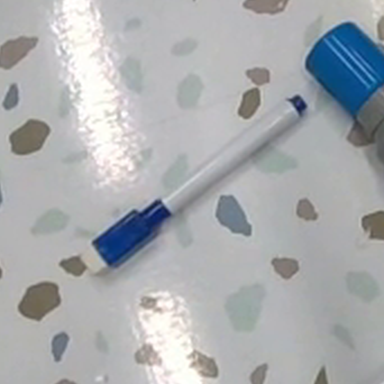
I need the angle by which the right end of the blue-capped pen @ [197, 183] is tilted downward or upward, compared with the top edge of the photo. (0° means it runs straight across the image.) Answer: Upward by 38 degrees
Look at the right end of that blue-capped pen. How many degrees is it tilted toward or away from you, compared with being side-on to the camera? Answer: 0 degrees
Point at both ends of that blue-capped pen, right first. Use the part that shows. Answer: [304, 100] and [87, 267]
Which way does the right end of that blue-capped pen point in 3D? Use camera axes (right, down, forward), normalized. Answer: (0.79, -0.61, -0.01)
